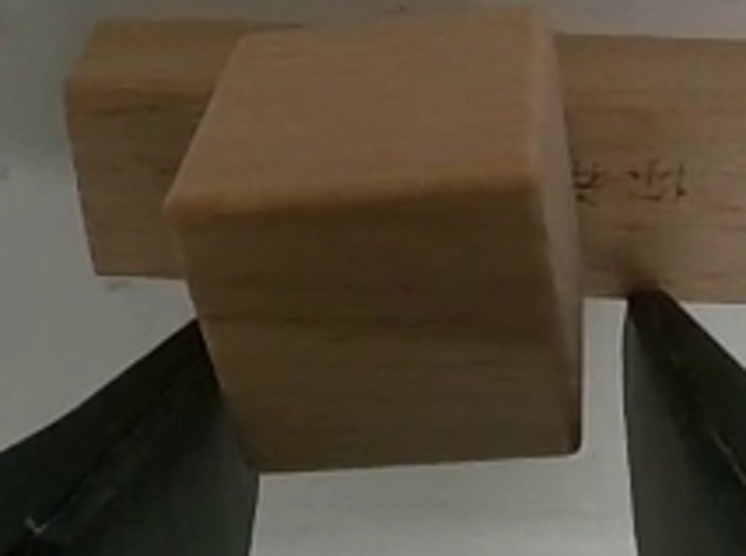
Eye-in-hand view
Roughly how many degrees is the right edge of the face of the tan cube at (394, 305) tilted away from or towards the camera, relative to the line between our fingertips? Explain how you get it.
Normal (right, down, forward): (-0.10, 0.64, -0.76)
Line between the fingertips: (1.00, -0.01, -0.09)
Result: Towards by 2 degrees

